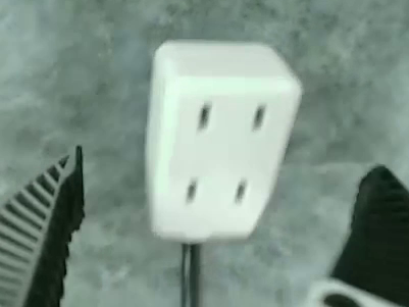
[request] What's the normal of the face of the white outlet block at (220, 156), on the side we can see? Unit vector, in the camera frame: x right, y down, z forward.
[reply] [0.20, 0.61, -0.77]
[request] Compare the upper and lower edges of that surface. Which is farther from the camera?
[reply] lower
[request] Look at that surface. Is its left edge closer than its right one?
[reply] yes
